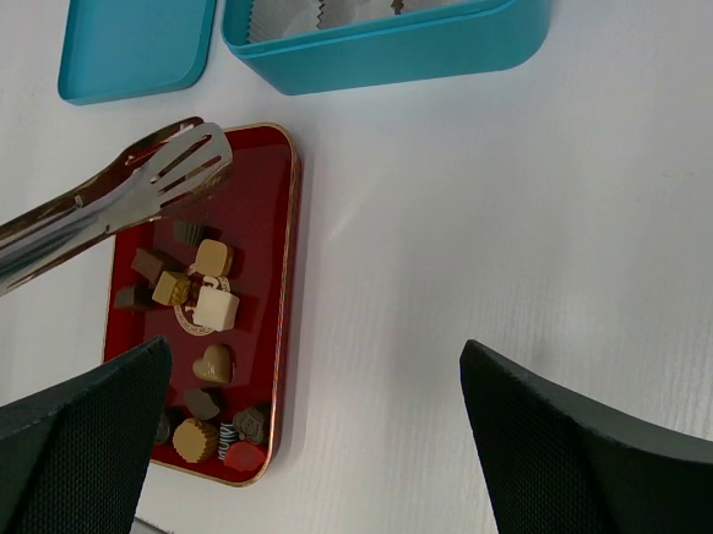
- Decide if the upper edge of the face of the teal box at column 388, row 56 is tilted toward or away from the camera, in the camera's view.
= toward
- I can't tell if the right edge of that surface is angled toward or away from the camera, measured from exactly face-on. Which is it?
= toward
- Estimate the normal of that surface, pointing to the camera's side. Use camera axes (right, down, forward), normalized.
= (-0.14, 0.98, -0.11)
